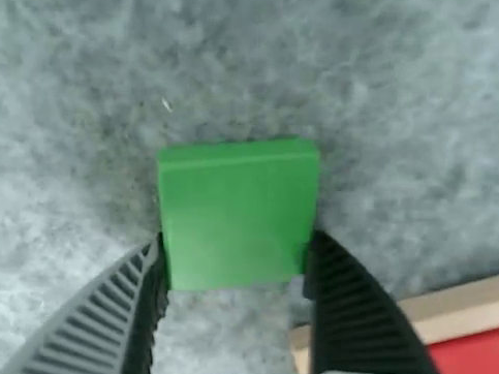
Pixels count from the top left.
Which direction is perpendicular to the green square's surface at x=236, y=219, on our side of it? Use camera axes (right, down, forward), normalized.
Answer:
(0.14, 0.55, -0.83)
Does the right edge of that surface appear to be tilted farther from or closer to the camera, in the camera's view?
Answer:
Farther
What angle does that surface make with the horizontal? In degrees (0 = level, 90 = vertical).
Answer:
6°
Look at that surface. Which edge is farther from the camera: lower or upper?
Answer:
Lower
